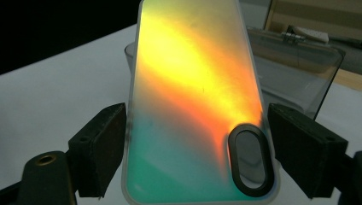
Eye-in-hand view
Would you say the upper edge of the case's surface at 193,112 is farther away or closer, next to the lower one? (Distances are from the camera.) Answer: farther away
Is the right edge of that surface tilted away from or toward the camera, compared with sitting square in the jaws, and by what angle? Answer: away by 1 degree
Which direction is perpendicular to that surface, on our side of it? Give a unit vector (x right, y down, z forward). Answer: (0.02, -0.36, -0.93)
